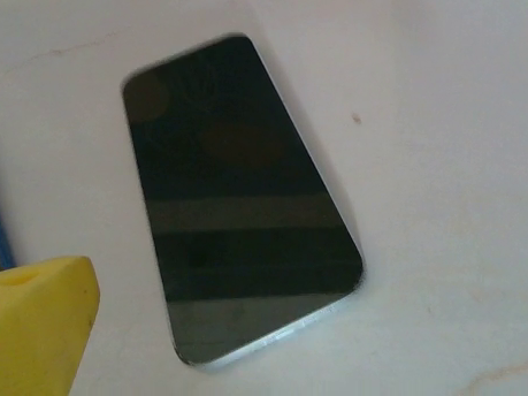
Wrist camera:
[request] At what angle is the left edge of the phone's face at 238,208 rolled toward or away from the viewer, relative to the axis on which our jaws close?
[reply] 9 degrees away.
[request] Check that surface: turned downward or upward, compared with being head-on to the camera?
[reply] Up.
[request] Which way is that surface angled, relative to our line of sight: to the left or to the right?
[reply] Left.
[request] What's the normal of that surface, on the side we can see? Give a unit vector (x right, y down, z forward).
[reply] (-0.24, -0.45, -0.86)
